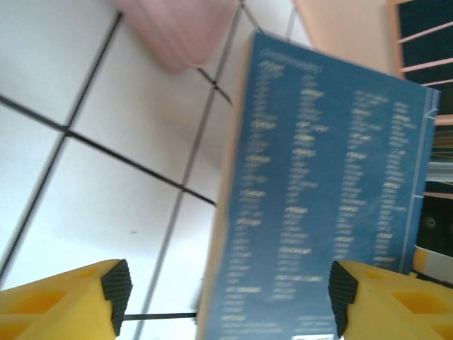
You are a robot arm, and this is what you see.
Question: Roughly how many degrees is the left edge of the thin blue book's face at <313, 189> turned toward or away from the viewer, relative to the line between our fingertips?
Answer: toward by 17°

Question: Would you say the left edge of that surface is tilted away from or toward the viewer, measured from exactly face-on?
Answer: toward

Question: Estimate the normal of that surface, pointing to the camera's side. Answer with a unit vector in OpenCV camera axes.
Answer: (0.29, 0.02, -0.96)

